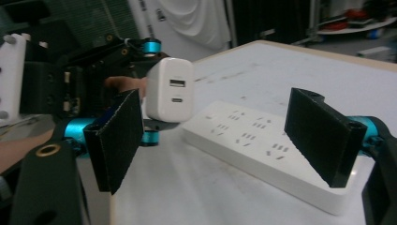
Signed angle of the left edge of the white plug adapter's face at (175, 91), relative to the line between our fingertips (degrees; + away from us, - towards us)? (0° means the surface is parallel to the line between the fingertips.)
-20
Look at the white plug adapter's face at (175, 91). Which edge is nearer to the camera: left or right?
The left edge.
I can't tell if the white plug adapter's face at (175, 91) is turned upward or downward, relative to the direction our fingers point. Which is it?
Upward.
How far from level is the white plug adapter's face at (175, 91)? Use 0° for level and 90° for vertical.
66 degrees.
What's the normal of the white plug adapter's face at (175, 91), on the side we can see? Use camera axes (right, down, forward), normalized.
x=0.35, y=-0.01, z=-0.94
